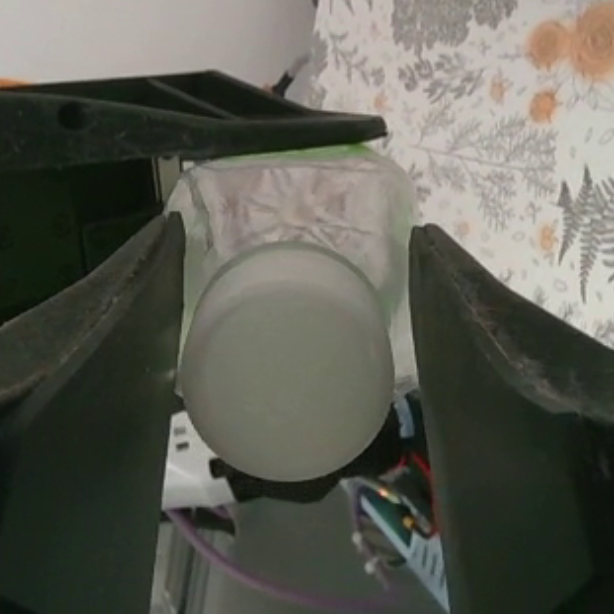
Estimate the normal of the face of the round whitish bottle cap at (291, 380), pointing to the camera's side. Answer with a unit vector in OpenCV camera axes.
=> [-0.09, 0.26, -0.96]
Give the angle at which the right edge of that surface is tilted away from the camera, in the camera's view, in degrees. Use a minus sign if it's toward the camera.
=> -7
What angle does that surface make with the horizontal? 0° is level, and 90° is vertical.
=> 58°.
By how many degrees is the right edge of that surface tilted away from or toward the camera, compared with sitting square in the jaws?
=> Toward by 5°.
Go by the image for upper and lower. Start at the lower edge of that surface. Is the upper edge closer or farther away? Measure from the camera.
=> Closer.
